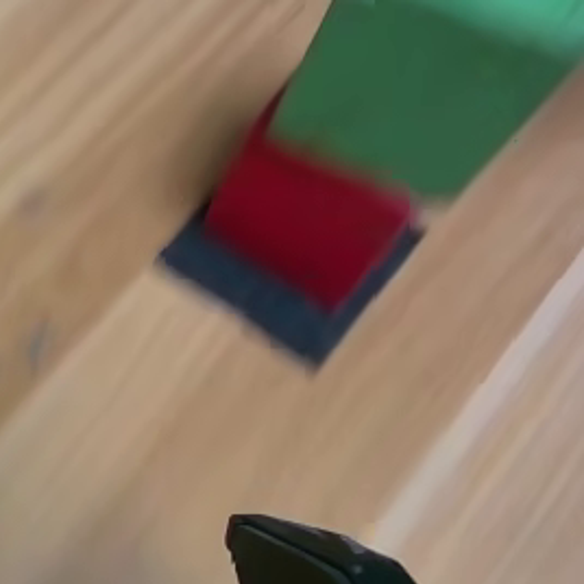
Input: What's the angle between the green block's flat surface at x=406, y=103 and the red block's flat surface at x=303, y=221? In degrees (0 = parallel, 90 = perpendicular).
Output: 4 deg.
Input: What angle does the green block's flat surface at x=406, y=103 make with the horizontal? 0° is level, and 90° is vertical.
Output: 87 deg.
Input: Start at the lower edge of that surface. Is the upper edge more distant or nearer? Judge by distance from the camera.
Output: Nearer.
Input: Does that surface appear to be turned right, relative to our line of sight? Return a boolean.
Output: False
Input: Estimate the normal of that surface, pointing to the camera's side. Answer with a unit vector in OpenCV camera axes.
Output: x=-0.43, y=0.66, z=-0.62
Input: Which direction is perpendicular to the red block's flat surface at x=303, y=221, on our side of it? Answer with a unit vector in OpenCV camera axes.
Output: x=-0.46, y=0.60, z=-0.66
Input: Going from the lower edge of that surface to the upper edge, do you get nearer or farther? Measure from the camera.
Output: Nearer.
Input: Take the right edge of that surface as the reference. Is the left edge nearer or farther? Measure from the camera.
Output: Farther.
